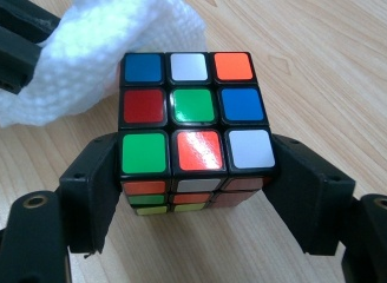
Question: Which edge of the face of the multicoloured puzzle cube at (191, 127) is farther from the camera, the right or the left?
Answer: right

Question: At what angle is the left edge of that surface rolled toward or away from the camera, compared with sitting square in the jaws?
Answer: toward by 3°

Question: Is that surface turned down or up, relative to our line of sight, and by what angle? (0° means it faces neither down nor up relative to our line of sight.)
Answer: up by 24°

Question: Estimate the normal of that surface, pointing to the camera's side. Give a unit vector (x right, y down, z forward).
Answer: x=0.16, y=-0.35, z=-0.92

